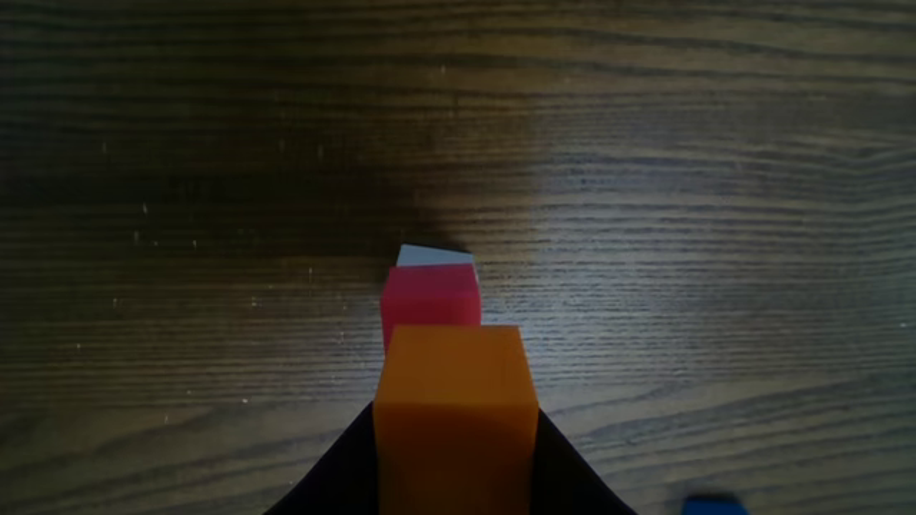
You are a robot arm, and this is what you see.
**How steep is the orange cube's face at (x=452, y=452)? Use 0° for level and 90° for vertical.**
3°

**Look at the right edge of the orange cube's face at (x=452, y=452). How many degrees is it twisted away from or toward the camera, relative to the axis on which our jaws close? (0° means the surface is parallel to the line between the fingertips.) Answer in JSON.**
{"direction": "away", "degrees": 4}

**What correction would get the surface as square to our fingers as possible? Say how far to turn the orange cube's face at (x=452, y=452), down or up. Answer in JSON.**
{"turn": "down", "degrees": 15}

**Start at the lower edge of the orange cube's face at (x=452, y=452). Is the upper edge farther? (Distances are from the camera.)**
no

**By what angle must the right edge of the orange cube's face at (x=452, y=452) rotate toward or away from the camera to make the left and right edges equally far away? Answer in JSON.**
{"turn": "toward", "degrees": 1}

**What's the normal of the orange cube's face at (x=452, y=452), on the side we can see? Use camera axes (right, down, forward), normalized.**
[0.03, 0.20, -0.98]

